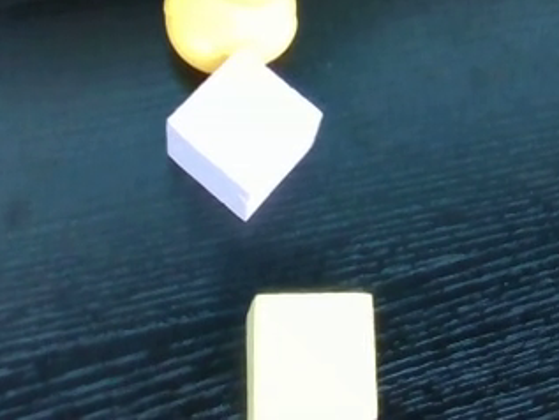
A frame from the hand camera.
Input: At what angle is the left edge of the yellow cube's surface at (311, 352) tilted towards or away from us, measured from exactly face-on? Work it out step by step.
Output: Normal (right, down, forward): x=0.05, y=-0.24, z=-0.97
Result: 5 deg towards.
